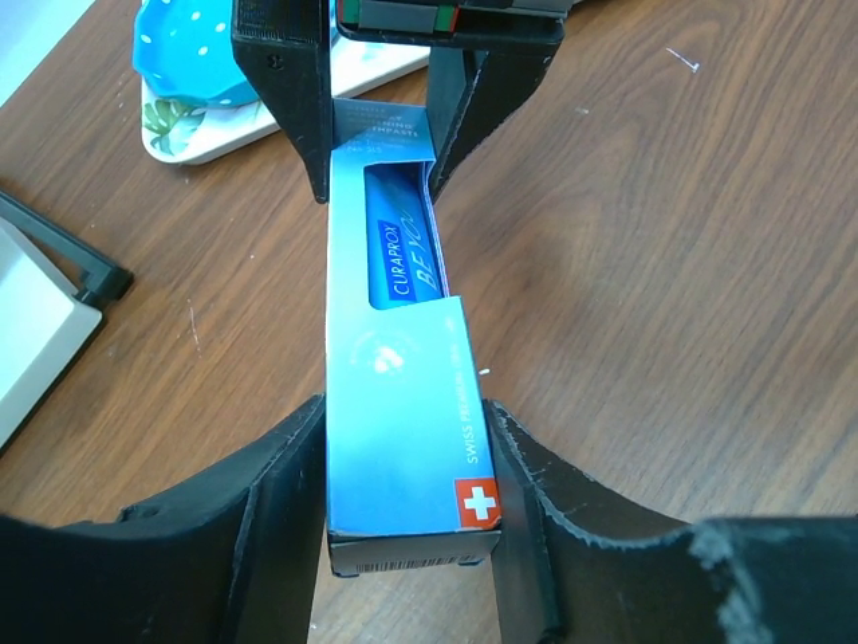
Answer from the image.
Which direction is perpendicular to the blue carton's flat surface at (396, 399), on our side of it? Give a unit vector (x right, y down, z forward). [0.10, -0.57, -0.81]
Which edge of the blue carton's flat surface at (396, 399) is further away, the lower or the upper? The upper edge.
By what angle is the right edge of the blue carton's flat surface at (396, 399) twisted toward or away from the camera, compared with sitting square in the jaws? Away from the camera by 6°.
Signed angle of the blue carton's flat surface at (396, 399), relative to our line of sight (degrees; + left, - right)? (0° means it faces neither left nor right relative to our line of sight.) -3
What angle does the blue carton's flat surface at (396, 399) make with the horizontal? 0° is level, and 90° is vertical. 28°.
